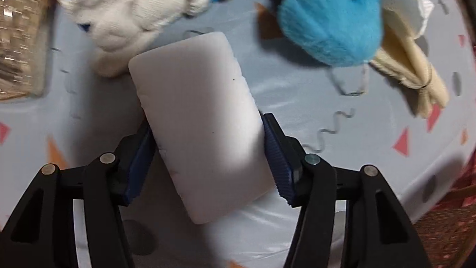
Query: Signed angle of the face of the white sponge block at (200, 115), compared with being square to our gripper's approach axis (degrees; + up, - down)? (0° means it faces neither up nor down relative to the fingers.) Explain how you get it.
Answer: Normal (right, down, forward): (0.17, 0.04, -0.98)
Fingers: (-0.12, -0.57, 0.81)
Result: 32
